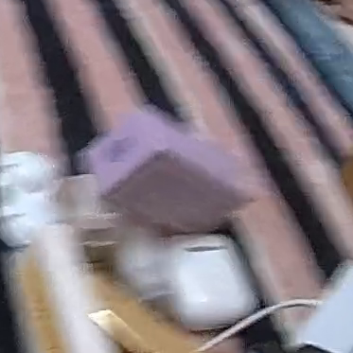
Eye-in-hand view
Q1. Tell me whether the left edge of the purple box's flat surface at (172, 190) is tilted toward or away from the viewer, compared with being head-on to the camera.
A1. Toward the viewer

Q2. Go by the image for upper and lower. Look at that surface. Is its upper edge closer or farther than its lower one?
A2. Closer

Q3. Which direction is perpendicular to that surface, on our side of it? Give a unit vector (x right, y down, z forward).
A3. [0.38, 0.74, -0.55]

